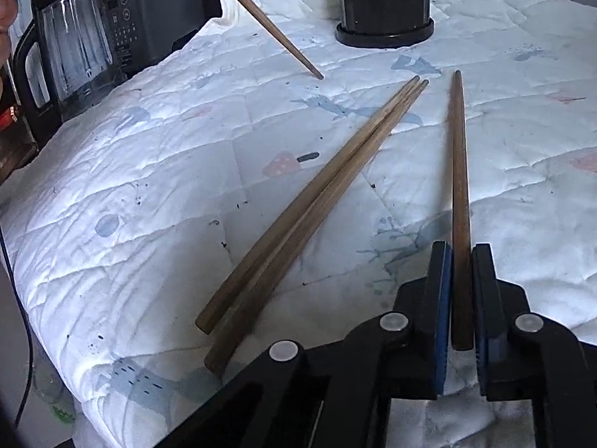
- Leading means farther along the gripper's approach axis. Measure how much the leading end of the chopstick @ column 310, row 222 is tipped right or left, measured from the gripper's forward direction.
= right by 15 degrees
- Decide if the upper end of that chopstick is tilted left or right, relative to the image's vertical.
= right
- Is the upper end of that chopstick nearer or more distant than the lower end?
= more distant
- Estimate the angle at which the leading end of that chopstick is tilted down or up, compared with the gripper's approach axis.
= up by 20 degrees
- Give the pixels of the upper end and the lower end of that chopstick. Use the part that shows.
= column 426, row 80 and column 209, row 370
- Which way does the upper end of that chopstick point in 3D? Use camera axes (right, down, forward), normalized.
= x=0.55, y=-0.68, z=0.50
